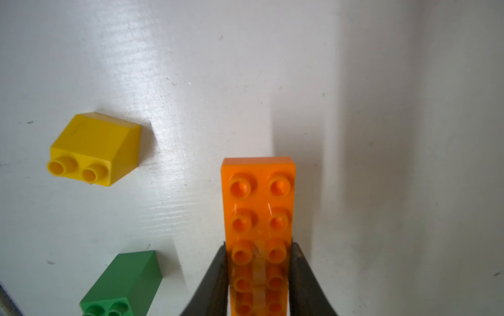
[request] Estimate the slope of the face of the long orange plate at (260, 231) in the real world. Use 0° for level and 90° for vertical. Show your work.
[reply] Normal (right, down, forward): x=0.00, y=0.26, z=-0.97
Up: x=0.09, y=0.33, z=-0.94
Result: 7 degrees
